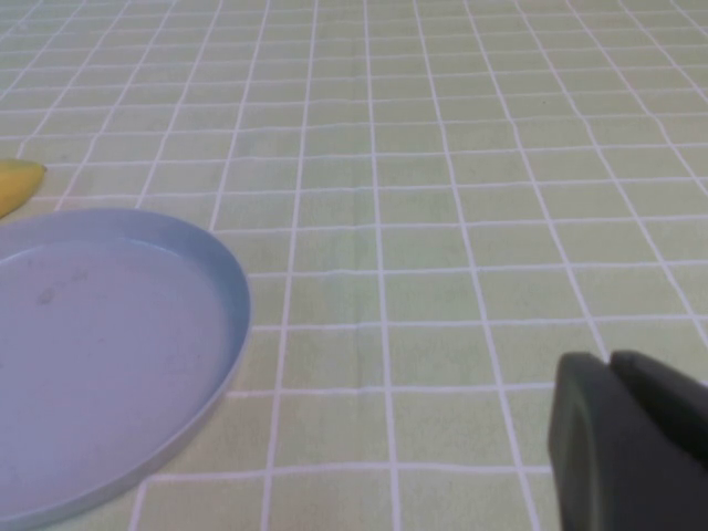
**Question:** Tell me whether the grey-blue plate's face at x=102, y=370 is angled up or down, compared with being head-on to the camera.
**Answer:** Up.

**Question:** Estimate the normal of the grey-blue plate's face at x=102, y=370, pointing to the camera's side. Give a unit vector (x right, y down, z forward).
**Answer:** (-0.03, -0.76, -0.64)

